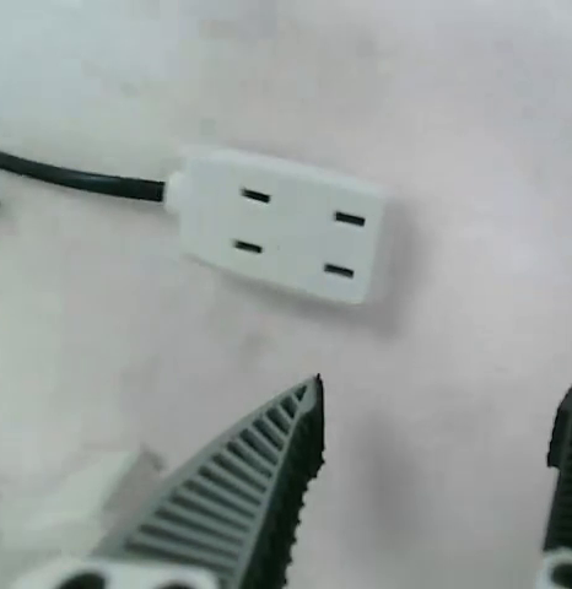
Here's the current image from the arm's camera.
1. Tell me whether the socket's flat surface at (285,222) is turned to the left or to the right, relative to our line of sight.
Left.
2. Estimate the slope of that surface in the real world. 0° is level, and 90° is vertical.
2°.
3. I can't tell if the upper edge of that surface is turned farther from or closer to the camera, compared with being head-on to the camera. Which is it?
Closer.
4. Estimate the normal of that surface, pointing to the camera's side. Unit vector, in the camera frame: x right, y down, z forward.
(-0.20, 0.34, -0.92)
